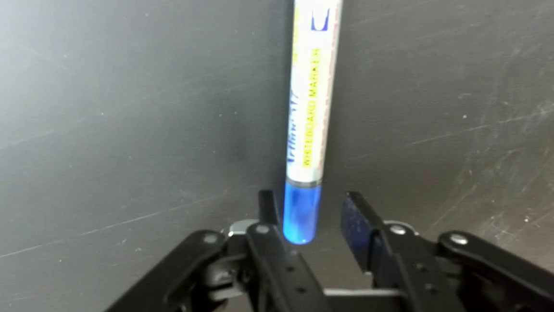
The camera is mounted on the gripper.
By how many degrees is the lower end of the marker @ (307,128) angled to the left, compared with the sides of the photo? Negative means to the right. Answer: 5
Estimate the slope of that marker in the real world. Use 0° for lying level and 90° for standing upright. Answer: 0°
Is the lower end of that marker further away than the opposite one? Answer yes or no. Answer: Yes
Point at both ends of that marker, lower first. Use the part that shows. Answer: (296,243) and (319,0)
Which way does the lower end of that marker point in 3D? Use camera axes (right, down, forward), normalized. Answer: x=-0.05, y=0.91, z=0.41
